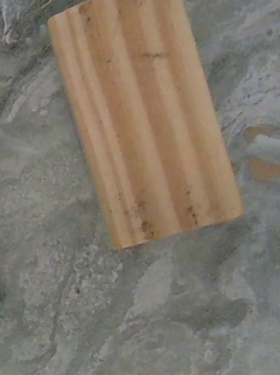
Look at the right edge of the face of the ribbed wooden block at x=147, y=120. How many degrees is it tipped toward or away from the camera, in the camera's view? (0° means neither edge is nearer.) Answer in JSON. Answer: {"direction": "away", "degrees": 6}
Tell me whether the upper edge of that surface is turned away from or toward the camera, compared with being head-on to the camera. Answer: Away.
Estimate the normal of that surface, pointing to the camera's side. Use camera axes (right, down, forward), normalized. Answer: [0.10, -0.11, -0.99]
